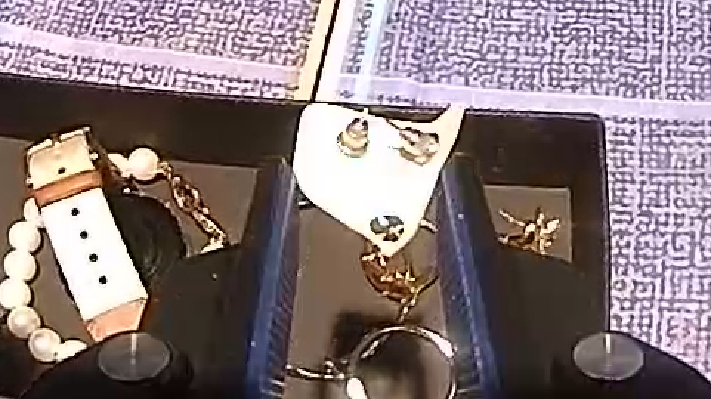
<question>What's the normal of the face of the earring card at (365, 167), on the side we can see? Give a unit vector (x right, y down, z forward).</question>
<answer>x=0.01, y=-0.31, z=-0.95</answer>
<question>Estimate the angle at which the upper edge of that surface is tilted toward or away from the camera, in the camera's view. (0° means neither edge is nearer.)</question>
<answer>away from the camera by 20°</answer>
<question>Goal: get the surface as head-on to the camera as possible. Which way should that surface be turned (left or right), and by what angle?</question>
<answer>turn it left by 1°</answer>
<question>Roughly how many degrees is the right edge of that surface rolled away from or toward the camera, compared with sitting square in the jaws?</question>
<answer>0°</answer>
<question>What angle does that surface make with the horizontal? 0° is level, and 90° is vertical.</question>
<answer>7°</answer>
